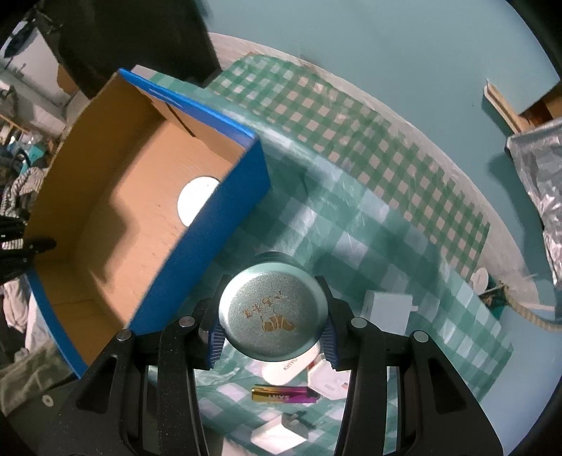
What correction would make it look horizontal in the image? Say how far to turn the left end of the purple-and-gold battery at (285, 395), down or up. turn it down by 2 deg
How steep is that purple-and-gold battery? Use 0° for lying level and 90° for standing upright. 0 deg
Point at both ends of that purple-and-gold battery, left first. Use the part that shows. (251, 392) and (319, 395)
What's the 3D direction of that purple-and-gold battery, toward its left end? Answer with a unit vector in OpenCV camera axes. x=-1.00, y=-0.04, z=0.04
